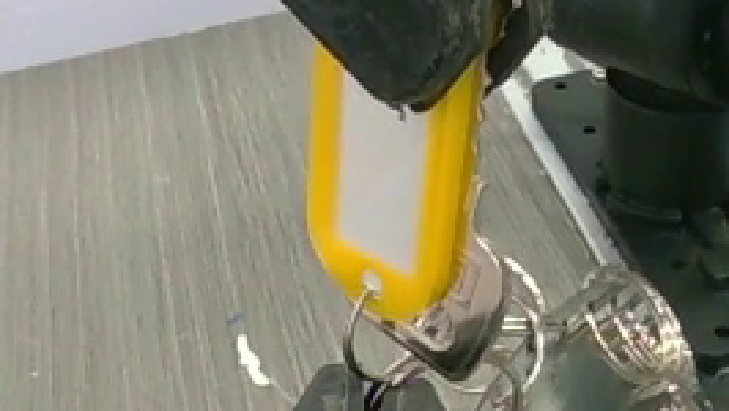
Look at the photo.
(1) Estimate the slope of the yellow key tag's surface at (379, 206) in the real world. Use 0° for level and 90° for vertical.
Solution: 74°
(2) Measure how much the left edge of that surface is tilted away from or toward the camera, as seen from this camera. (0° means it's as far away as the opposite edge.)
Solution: away by 42°
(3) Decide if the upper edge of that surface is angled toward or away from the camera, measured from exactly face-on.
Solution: toward
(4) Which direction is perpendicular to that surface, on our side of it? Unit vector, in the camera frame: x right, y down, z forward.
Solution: [-0.65, 0.32, -0.69]
